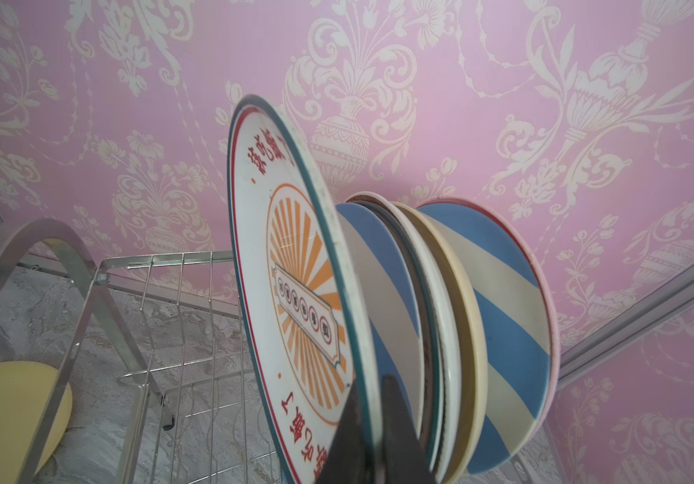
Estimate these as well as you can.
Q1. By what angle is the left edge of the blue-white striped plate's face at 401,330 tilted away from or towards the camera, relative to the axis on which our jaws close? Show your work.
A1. Normal (right, down, forward): [-0.88, -0.15, -0.45]
Line between the fingertips: [1.00, 0.00, -0.08]
Result: Away by 57 degrees.

